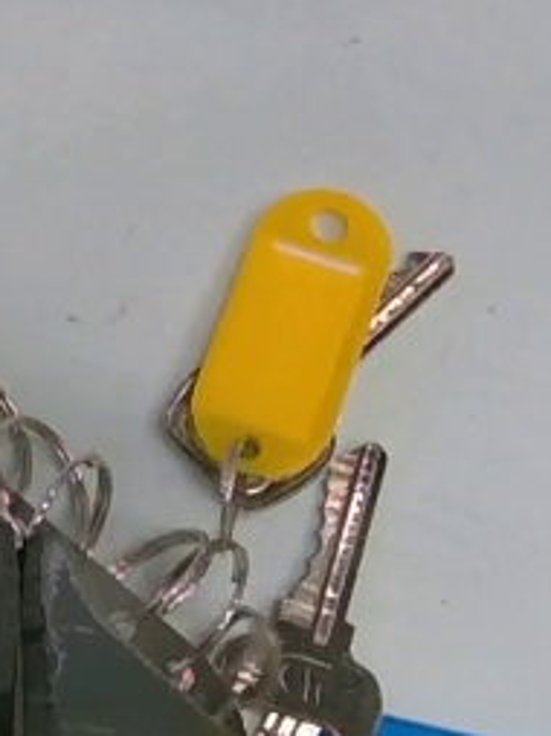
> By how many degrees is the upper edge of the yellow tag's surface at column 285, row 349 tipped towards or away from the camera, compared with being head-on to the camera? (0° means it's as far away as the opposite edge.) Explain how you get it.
Normal (right, down, forward): x=0.11, y=-0.30, z=-0.95
Result: 19 degrees away from the camera
